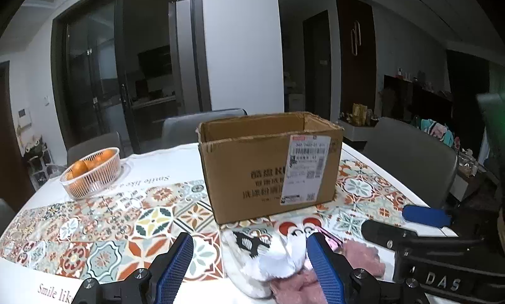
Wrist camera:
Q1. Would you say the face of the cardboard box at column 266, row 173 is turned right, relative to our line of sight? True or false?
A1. True.

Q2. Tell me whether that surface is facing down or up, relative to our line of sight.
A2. Down.

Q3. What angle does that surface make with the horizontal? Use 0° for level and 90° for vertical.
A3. 90°.

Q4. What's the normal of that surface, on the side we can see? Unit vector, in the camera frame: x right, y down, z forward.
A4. x=0.23, y=0.37, z=-0.90

